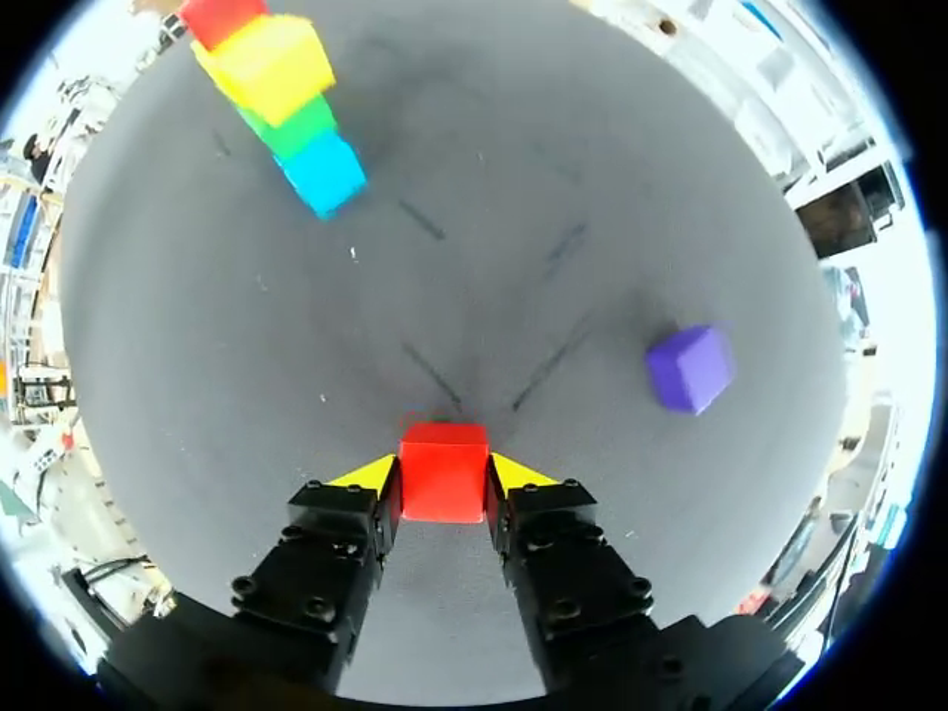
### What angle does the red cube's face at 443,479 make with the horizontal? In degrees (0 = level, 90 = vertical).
2°

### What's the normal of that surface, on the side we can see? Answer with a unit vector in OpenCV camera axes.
[0.03, 0.03, -1.00]

